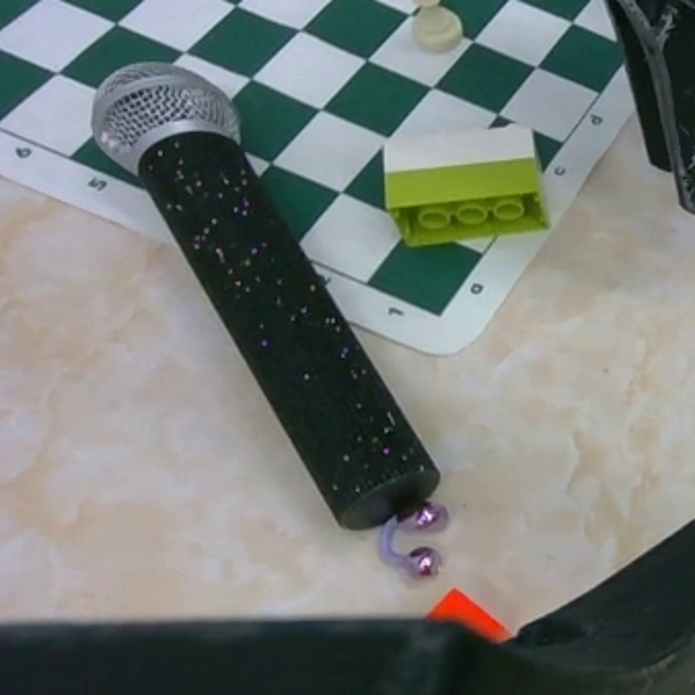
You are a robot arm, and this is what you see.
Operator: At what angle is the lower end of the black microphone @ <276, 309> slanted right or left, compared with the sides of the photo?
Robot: 31 degrees right.
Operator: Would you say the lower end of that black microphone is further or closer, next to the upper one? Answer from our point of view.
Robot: Closer.
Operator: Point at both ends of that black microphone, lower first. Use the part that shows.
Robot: <402, 516> and <128, 67>
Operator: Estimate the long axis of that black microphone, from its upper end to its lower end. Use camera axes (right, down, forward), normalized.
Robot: (0.41, 0.76, -0.51)
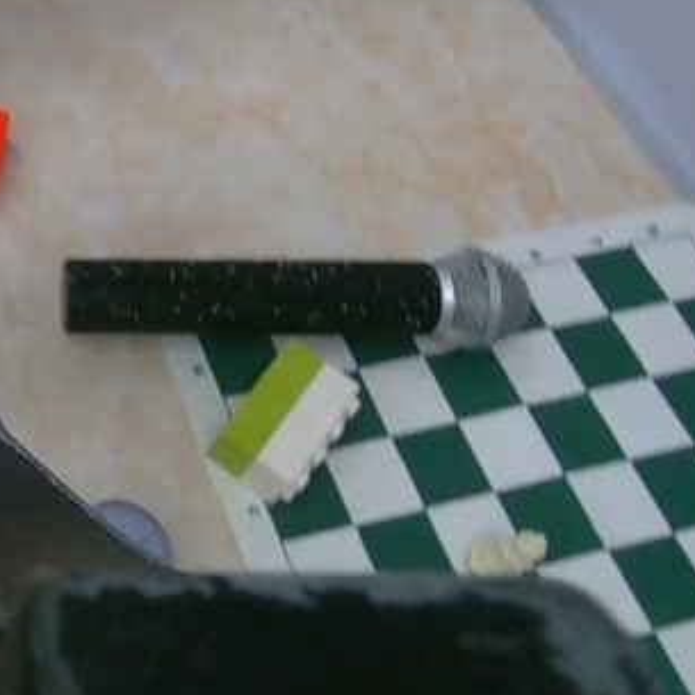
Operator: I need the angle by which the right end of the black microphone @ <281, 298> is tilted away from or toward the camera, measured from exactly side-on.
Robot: 18 degrees away from the camera.
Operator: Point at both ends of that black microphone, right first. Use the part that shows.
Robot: <529, 299> and <64, 297>
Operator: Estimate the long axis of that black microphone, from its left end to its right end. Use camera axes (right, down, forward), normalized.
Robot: (0.94, -0.01, 0.35)
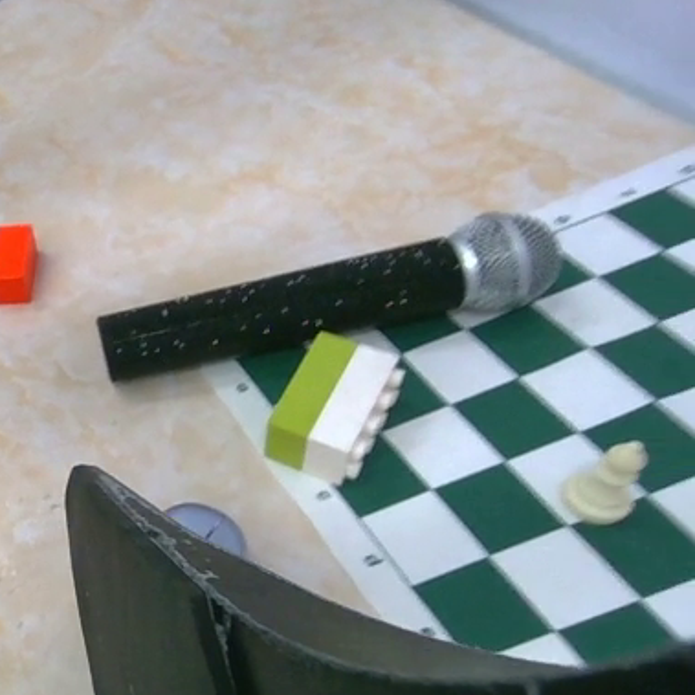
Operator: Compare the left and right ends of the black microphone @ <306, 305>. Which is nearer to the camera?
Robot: The left end.
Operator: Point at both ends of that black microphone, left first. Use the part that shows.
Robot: <103, 350> and <560, 249>
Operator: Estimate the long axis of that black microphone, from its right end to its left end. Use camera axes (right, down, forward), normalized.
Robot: (-0.94, 0.21, -0.27)
